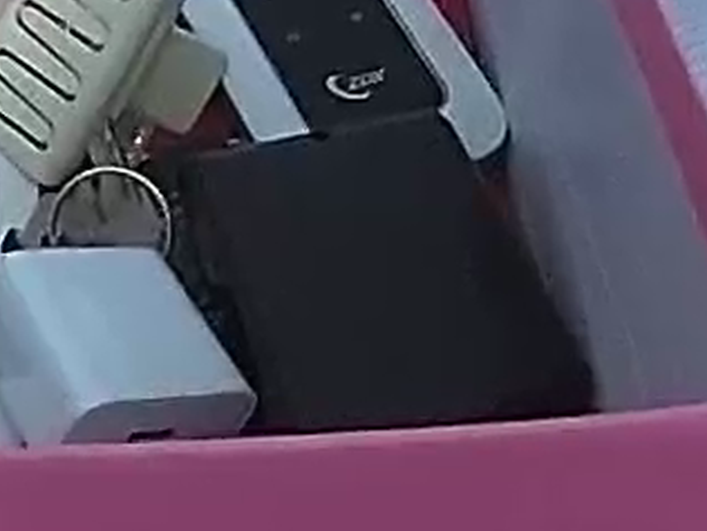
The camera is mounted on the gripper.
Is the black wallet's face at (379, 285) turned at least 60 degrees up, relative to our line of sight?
Nope.
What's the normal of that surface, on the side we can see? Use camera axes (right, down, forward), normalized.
(0.08, -0.73, -0.68)
